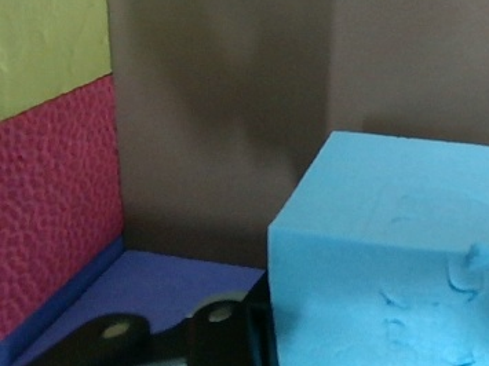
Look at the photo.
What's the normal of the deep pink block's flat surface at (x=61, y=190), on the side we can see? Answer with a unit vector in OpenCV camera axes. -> [0.93, 0.15, -0.35]
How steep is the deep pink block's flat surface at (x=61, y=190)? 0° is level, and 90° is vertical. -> 90 deg
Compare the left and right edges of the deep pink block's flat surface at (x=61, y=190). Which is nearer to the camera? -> The left edge
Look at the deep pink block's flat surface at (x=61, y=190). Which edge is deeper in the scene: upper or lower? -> The lower edge
